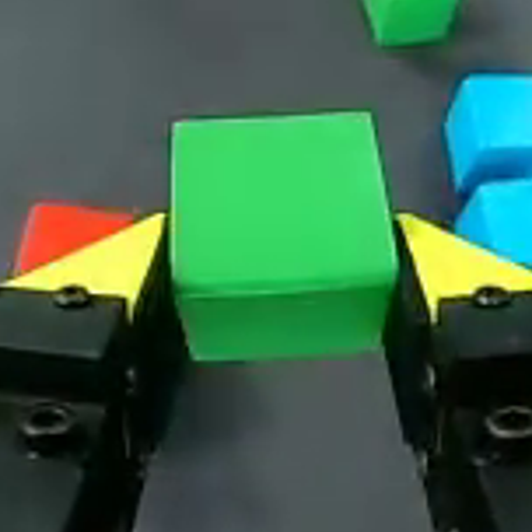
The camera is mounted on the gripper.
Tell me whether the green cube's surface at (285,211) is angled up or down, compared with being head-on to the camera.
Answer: Up
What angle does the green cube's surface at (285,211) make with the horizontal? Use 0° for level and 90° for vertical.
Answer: 5 degrees
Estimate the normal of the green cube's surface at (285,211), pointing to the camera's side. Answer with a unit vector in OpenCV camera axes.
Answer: x=-0.03, y=-0.43, z=-0.90
